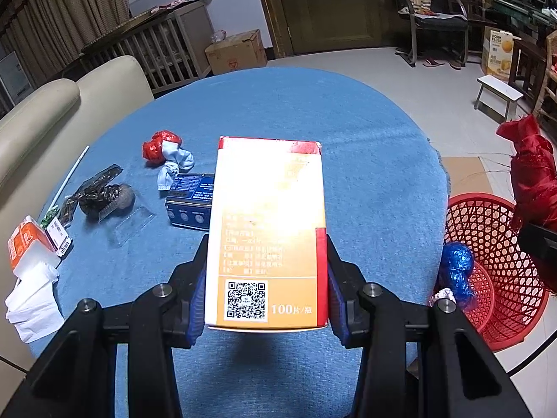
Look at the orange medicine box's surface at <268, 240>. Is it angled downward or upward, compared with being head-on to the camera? Up.
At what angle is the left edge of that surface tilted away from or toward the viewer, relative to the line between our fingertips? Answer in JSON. {"direction": "toward", "degrees": 2}
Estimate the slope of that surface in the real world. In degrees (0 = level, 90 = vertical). 28°.
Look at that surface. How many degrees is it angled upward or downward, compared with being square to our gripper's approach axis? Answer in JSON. {"direction": "up", "degrees": 40}
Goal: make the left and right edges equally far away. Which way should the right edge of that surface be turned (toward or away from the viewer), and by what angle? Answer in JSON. {"turn": "toward", "degrees": 5}
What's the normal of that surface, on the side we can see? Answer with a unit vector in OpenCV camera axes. x=0.11, y=-0.30, z=-0.95
